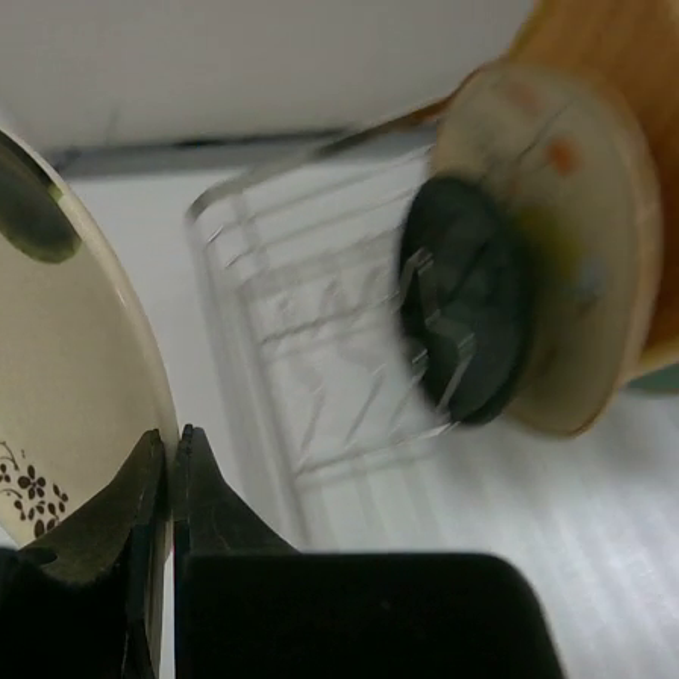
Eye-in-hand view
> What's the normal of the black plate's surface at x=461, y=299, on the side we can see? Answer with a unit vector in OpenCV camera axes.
x=-0.91, y=0.12, z=-0.39
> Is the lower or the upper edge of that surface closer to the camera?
the upper edge
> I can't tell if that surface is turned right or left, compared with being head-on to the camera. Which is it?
left
